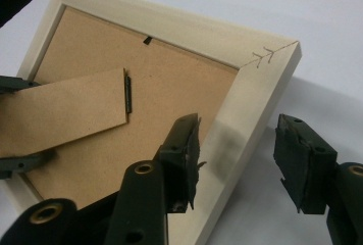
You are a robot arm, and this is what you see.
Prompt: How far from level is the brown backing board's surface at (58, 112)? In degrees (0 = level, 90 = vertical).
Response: 31 degrees

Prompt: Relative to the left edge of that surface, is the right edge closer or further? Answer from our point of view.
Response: Closer

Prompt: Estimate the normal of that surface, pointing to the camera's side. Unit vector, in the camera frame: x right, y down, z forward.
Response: x=-0.16, y=0.02, z=-0.99

